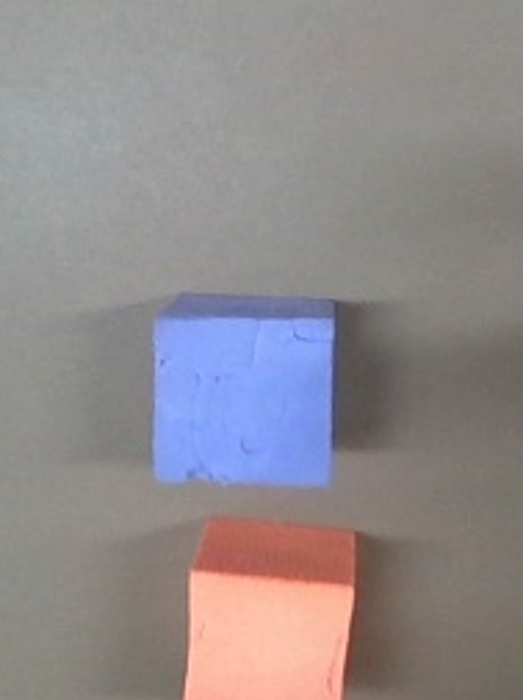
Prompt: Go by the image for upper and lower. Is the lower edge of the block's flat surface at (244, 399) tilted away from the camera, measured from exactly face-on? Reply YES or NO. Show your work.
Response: Normal (right, down, forward): (-0.06, 0.19, -0.98)
Result: YES

